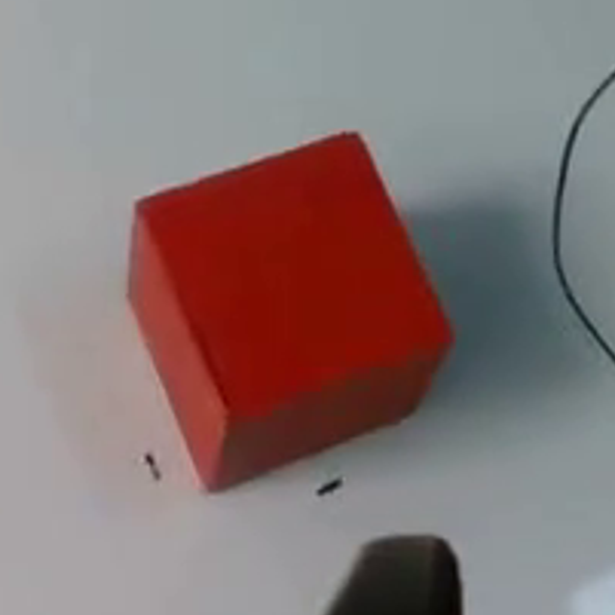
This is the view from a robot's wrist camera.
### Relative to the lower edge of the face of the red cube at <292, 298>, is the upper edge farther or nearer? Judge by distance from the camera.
Farther

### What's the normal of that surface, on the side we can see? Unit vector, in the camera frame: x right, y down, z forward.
x=0.11, y=-0.40, z=-0.91

